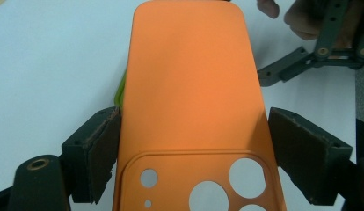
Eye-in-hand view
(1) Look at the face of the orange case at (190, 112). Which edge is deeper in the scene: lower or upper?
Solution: the upper edge
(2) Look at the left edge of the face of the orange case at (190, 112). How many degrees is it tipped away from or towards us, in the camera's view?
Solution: 5° towards us
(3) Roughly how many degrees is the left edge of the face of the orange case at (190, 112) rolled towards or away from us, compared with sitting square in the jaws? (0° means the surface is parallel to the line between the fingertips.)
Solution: 1° towards us
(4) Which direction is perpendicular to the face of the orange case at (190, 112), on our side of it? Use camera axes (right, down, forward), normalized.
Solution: [0.05, -0.42, -0.91]
